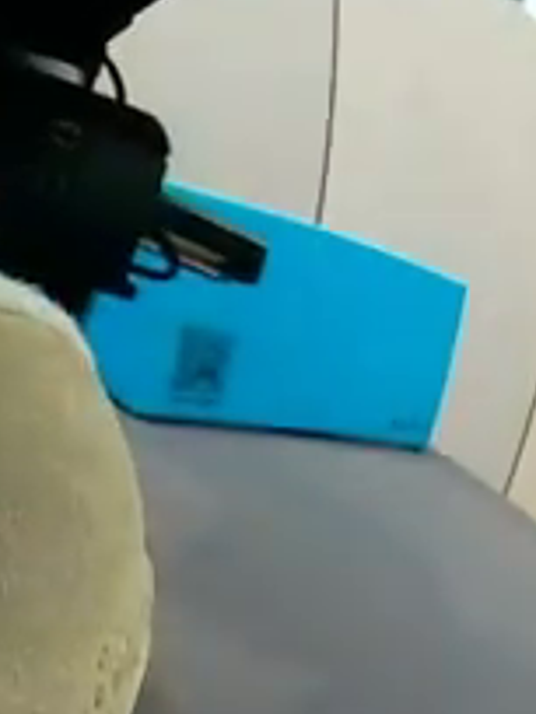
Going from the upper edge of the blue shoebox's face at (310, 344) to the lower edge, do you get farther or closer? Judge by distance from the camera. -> Farther.
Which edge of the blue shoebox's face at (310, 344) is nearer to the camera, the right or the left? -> The left edge.
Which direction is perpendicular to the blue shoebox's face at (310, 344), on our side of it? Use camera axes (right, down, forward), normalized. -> x=0.61, y=0.29, z=-0.74
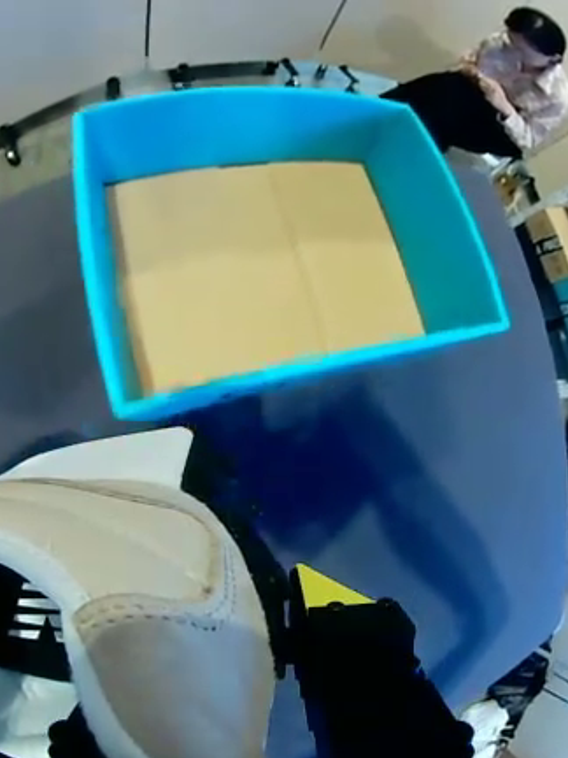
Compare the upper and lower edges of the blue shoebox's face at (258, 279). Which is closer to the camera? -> The lower edge.
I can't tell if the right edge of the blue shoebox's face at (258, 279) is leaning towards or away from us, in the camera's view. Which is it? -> Away from us.
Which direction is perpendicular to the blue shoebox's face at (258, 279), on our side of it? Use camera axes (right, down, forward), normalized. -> x=0.28, y=-0.13, z=-0.95
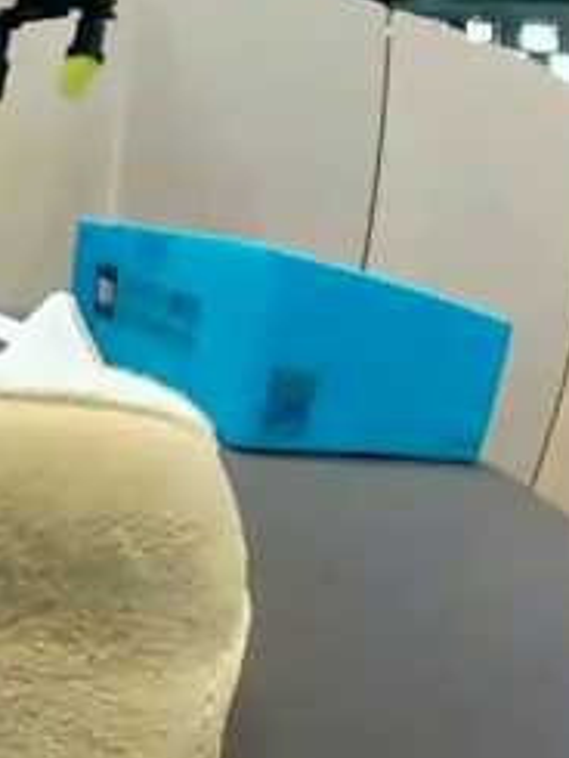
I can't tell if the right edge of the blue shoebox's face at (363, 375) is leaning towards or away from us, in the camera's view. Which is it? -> Away from us.
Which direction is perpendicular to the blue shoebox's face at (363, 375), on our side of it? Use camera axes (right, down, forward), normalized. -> x=0.59, y=0.27, z=-0.76
